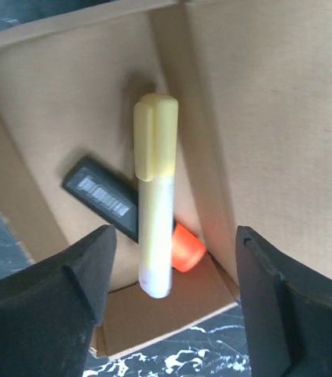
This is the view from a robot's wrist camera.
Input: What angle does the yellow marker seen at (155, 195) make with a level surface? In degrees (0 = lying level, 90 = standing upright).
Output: 4 degrees.
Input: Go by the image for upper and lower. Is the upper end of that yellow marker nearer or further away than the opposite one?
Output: Nearer.
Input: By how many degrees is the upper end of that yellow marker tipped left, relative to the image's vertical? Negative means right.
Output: 0
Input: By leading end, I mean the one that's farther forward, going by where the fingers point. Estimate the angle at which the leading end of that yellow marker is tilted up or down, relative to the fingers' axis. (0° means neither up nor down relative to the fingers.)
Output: Up by 64 degrees.
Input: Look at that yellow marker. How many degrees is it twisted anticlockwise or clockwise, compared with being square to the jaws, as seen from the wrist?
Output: Clockwise by 2 degrees.
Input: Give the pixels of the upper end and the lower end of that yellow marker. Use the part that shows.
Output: (155, 93) and (156, 298)
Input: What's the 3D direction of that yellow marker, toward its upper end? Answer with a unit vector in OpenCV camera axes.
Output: (0.01, -0.92, -0.39)
